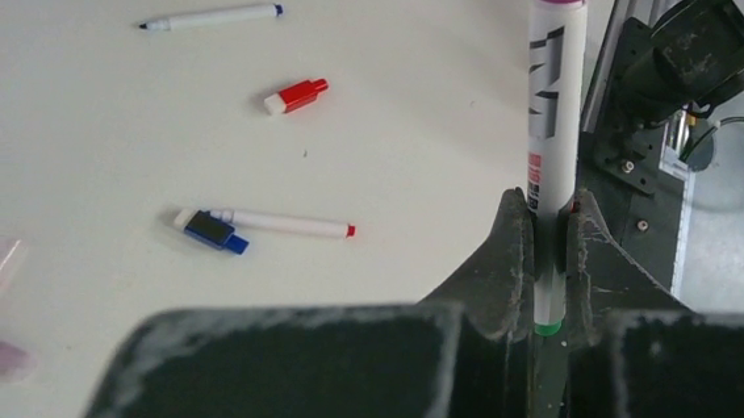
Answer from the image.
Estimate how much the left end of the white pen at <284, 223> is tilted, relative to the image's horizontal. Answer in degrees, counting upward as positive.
7
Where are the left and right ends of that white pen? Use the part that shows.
<207, 214> and <355, 231>
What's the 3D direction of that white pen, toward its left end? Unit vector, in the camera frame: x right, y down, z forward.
(-0.97, -0.15, -0.17)
